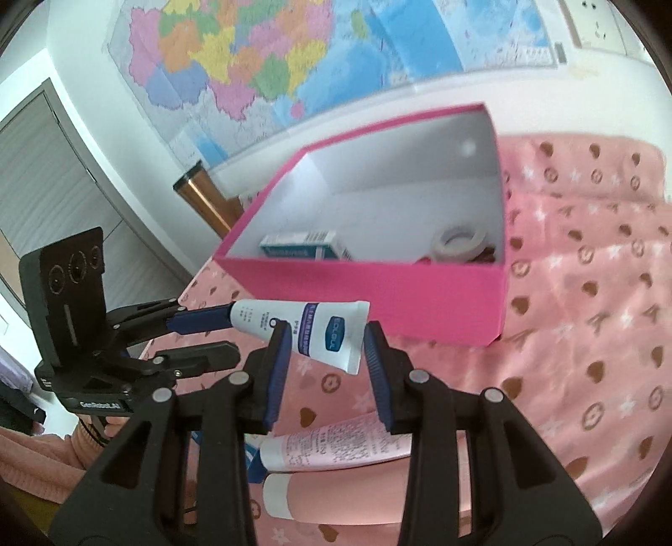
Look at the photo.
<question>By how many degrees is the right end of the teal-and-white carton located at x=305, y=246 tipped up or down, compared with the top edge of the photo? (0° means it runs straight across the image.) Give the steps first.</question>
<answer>Ends: right x=350, y=246; left x=259, y=246
Result: 0°</answer>
